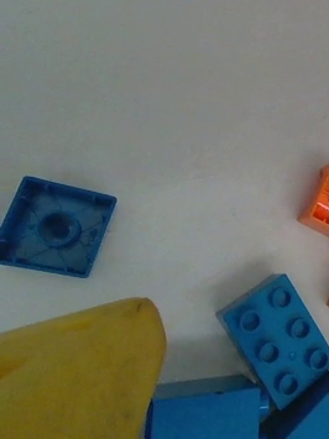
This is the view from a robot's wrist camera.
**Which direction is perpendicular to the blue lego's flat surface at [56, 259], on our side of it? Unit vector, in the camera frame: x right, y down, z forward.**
x=0.15, y=-0.06, z=-0.99

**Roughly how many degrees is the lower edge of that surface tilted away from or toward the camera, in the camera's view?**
0 degrees

